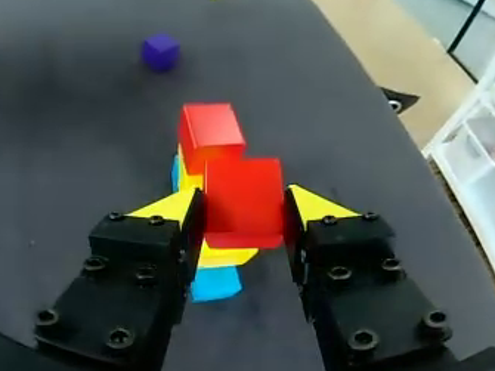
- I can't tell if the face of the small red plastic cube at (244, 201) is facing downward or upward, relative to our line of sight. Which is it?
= up
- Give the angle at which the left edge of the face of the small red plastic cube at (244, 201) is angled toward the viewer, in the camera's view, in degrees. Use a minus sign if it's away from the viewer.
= -1
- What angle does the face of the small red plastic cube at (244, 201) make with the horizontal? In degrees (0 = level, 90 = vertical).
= 22 deg
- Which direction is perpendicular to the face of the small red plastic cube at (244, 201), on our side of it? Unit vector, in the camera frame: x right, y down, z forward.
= [0.00, -0.29, -0.96]
